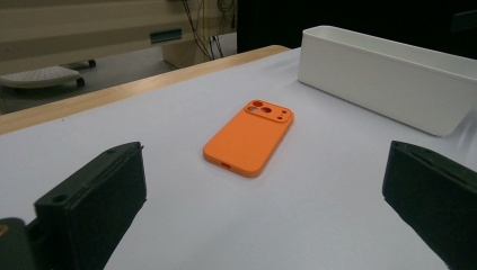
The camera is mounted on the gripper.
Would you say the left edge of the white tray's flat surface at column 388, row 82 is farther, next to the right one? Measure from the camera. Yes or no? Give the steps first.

Normal (right, down, forward): x=-0.71, y=0.43, z=-0.56
Result: Yes.

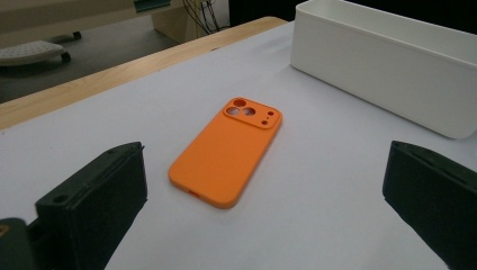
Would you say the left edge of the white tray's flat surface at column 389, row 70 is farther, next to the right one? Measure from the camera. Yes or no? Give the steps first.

Normal (right, down, forward): x=-0.70, y=0.52, z=-0.49
Result: Yes.

